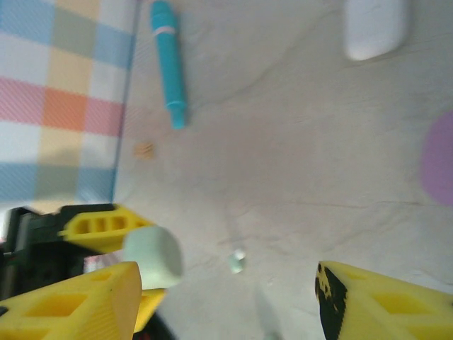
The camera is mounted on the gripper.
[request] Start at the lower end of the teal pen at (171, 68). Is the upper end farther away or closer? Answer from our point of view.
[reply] Farther away.
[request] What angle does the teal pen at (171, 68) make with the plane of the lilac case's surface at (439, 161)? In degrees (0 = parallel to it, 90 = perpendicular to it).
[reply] 3°.
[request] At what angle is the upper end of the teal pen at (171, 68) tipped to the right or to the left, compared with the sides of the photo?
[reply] 8° left.
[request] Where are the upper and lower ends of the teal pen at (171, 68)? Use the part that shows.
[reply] (161, 0) and (180, 128)
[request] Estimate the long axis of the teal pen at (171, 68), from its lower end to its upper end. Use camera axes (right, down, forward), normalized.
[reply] [-0.18, -0.96, 0.22]
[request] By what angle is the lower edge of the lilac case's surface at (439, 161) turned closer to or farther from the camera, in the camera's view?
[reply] 4° closer.
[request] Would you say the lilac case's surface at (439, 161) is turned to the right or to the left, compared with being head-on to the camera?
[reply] Left.
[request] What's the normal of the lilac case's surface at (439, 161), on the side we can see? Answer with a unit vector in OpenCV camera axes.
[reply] [-0.77, -0.05, -0.63]
